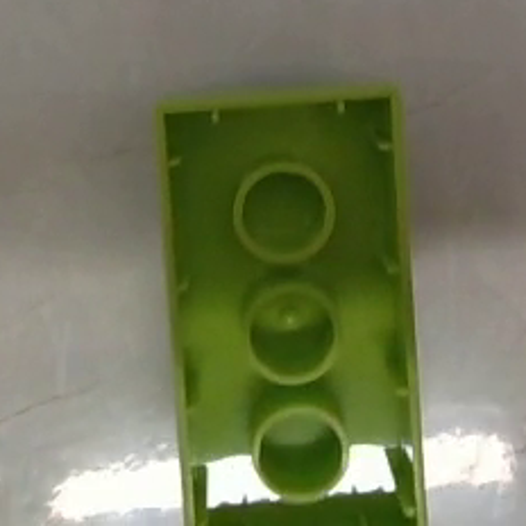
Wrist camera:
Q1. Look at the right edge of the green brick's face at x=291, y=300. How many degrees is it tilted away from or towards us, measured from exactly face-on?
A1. 5° away

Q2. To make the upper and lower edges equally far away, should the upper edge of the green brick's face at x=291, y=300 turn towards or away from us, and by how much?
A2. turn it 22° away from us

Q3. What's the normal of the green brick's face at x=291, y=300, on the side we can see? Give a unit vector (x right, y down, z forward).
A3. x=0.05, y=0.34, z=-0.94

